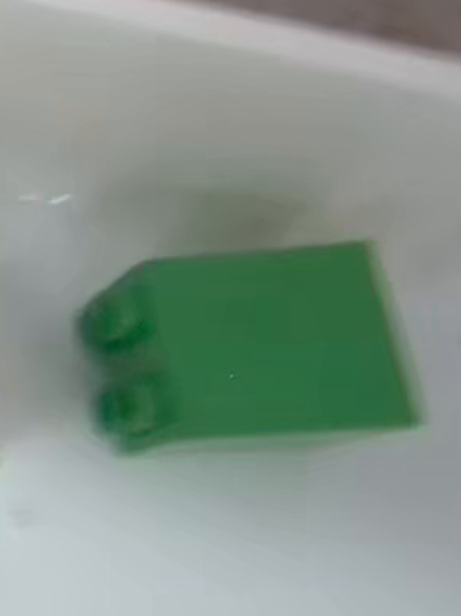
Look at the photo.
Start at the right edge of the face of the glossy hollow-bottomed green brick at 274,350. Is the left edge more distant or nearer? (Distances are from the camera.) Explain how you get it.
Normal (right, down, forward): x=0.35, y=-0.18, z=-0.92
Result: nearer

